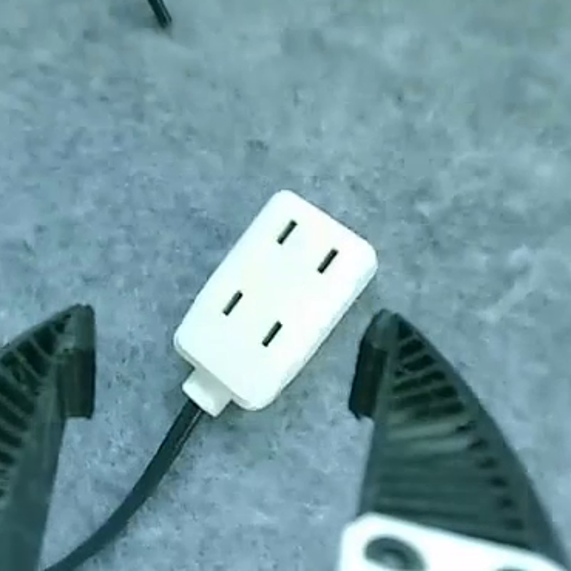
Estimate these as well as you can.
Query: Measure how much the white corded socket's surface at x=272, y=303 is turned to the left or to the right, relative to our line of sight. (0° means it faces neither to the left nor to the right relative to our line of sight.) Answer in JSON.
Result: {"direction": "left", "degrees": 8}
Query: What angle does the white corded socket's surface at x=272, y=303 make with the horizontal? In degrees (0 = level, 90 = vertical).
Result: 9 degrees
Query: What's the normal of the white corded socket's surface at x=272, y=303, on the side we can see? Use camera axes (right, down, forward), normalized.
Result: (-0.11, -0.05, -0.99)
